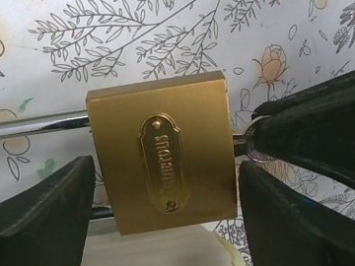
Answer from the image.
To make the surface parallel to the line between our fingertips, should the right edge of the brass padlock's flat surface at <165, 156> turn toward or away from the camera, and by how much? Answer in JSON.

{"turn": "toward", "degrees": 5}

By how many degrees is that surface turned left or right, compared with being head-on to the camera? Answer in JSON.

{"direction": "right", "degrees": 5}

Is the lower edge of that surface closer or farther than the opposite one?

farther

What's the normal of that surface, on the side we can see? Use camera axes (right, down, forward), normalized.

[0.10, 0.40, -0.91]

